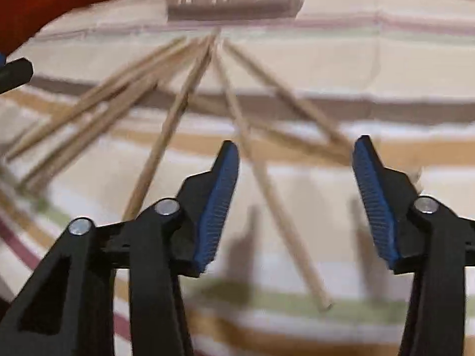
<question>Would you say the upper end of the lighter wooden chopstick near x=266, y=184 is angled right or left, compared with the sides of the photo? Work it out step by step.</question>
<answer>Ends: upper x=213, y=53; lower x=328, y=309
Result: Left.</answer>
